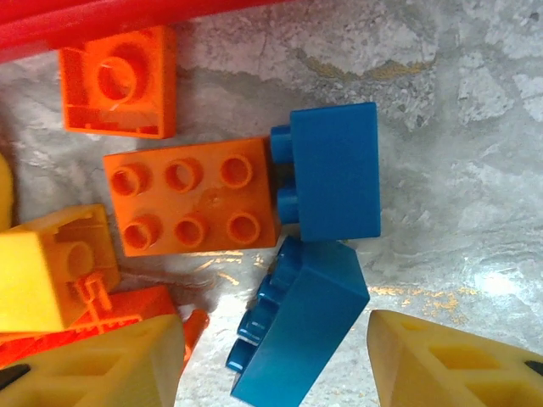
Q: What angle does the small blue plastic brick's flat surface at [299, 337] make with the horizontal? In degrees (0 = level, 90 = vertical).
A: 4°
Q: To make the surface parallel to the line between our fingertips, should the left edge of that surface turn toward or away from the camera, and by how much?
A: Turn it toward the camera by 7°
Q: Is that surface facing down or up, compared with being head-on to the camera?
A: Down
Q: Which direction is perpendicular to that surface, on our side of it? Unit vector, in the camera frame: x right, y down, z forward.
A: x=-0.12, y=0.32, z=-0.94
